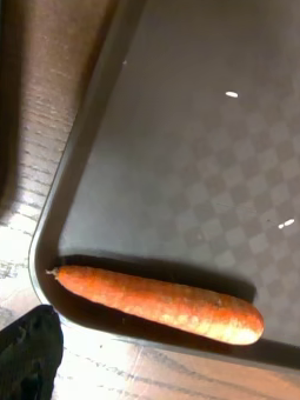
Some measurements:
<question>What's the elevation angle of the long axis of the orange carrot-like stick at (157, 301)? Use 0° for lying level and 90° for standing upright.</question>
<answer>8°</answer>
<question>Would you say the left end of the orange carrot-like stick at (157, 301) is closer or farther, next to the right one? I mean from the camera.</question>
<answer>Closer</answer>
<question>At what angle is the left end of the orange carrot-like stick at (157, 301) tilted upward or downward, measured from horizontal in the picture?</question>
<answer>Up by 15°</answer>
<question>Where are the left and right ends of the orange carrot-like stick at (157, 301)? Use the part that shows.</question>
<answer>(51, 273) and (263, 328)</answer>
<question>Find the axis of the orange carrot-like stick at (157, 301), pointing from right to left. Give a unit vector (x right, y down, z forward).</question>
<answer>[-0.95, -0.30, -0.11]</answer>
